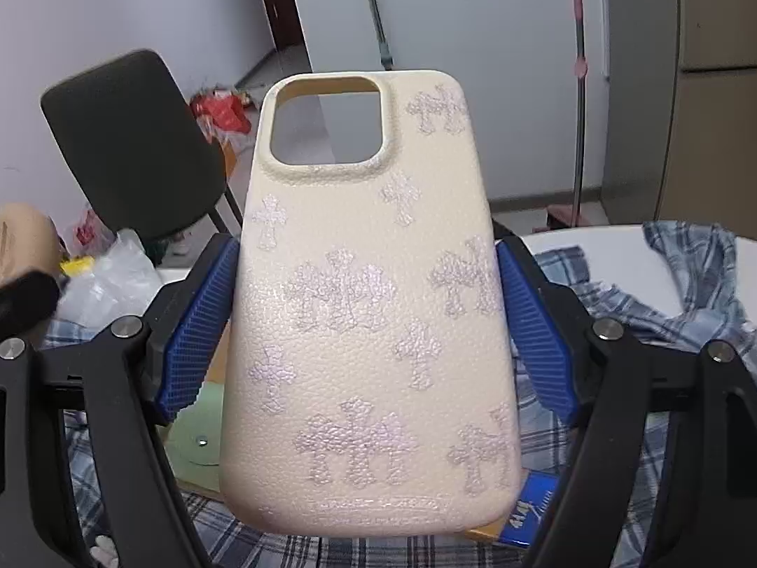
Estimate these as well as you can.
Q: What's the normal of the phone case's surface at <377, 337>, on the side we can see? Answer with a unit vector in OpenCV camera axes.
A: (0.00, -0.37, -0.93)
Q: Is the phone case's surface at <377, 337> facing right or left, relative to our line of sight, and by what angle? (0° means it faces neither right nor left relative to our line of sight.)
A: 0°
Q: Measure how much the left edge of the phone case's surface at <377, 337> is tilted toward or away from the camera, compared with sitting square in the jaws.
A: 2° away from the camera
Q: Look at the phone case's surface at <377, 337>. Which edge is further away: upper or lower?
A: the upper edge
